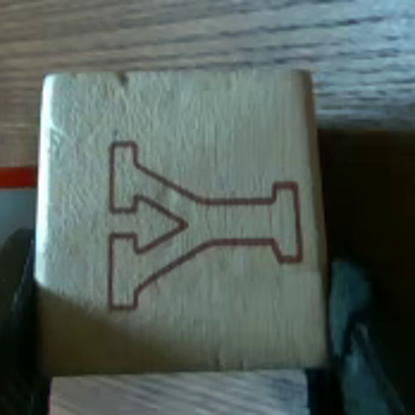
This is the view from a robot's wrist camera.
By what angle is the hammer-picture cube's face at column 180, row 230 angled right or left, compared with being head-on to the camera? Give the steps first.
Normal (right, down, forward): [0.04, -0.03, -1.00]
Result: 0°.
